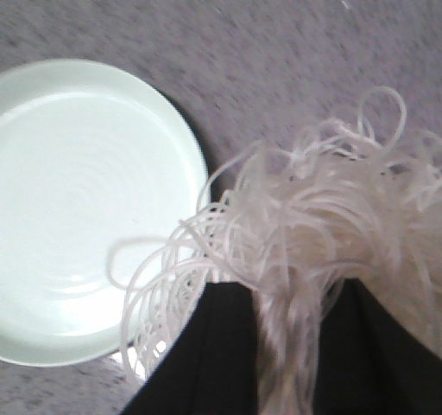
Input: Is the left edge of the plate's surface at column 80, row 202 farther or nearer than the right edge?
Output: Farther.
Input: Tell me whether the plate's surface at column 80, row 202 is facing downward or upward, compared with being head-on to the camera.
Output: Upward.
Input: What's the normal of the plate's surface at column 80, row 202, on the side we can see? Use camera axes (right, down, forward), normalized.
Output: x=-0.15, y=-0.22, z=-0.96
